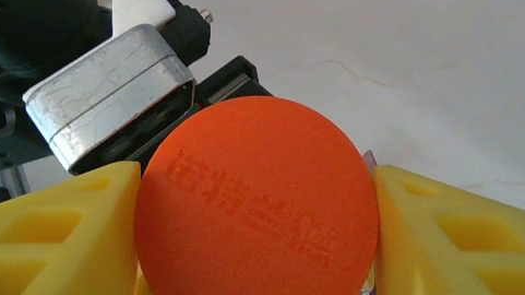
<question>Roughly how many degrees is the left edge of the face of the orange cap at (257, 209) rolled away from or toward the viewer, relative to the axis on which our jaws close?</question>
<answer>1° toward the viewer</answer>
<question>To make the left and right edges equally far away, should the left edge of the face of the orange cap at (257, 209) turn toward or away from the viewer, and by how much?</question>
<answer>Turn it 2° away from the viewer</answer>
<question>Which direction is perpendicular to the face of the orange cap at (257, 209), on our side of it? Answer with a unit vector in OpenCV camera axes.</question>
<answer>x=0.04, y=-0.20, z=-0.98</answer>
